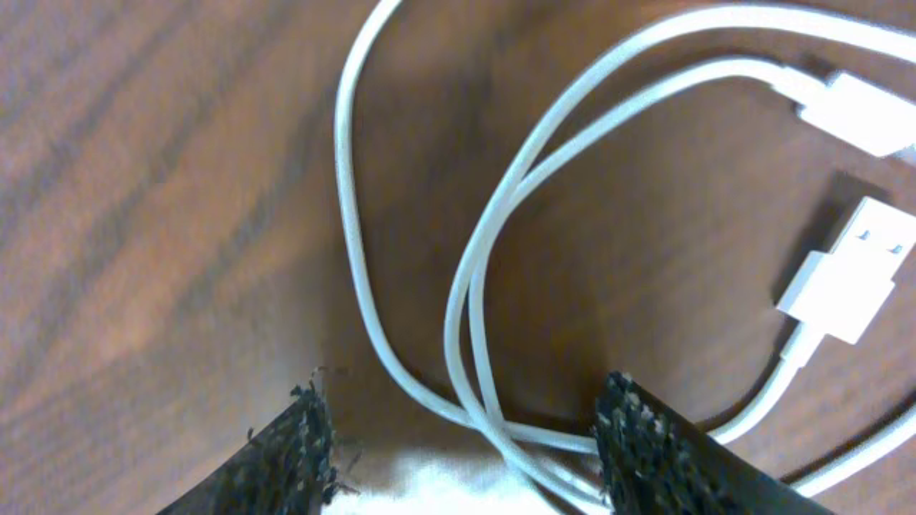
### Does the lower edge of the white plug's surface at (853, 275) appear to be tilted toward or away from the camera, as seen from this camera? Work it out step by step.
Normal (right, down, forward): [-0.02, 0.09, -1.00]
Result: Away from the camera

